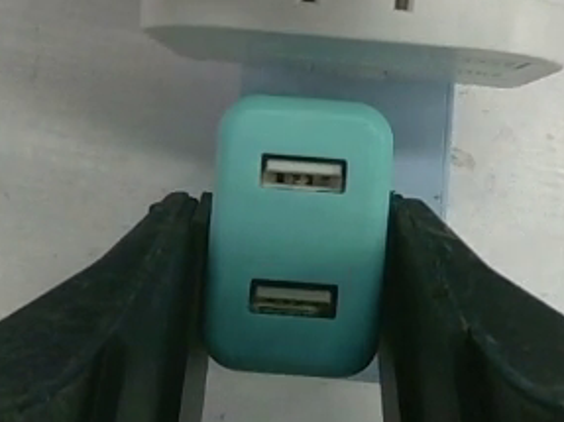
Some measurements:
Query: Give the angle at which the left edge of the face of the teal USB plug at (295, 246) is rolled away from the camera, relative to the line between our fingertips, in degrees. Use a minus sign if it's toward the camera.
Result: -1
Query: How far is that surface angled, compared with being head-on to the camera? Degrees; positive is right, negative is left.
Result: 1
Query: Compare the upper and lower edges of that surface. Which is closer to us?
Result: Upper.
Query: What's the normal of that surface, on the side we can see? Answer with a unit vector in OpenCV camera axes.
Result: [0.00, 0.16, -0.99]
